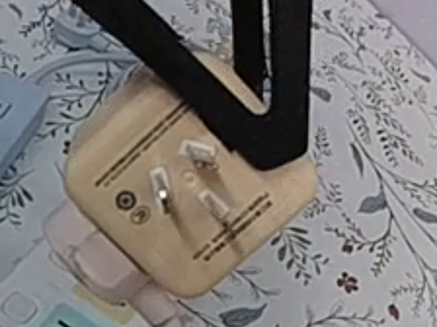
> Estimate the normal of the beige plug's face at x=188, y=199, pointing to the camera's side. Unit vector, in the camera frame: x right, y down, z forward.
(0.14, 0.24, -0.96)
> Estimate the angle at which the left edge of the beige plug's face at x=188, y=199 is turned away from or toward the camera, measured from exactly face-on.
6° toward
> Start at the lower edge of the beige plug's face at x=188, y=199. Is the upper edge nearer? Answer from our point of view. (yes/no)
yes
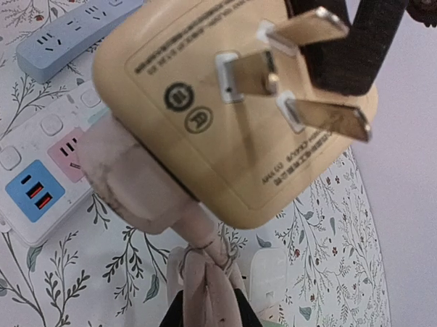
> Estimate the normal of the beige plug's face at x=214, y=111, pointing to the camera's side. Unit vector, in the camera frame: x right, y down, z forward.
(0.24, 0.32, -0.92)
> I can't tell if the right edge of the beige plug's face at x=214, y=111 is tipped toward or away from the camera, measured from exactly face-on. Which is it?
away
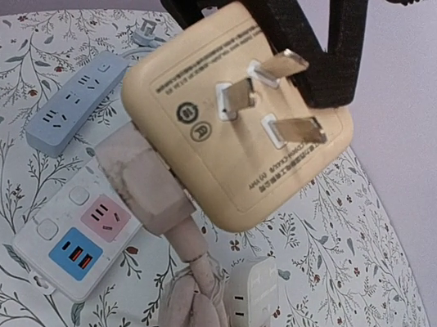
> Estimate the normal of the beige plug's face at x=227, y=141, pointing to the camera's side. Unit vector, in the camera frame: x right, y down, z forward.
(0.28, 0.12, -0.95)
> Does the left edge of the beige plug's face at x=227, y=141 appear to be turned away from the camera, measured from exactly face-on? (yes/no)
no
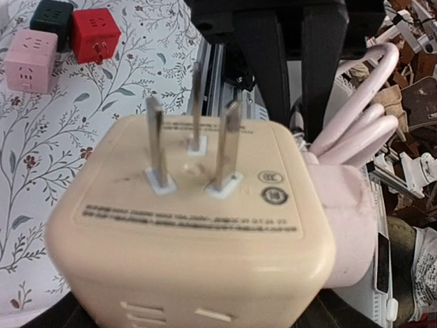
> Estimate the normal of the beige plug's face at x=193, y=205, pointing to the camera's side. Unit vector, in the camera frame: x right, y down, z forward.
(0.06, -0.79, -0.61)
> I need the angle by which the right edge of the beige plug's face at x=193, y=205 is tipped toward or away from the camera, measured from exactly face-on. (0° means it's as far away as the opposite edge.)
0°
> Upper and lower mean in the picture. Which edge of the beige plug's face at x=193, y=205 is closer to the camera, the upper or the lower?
lower
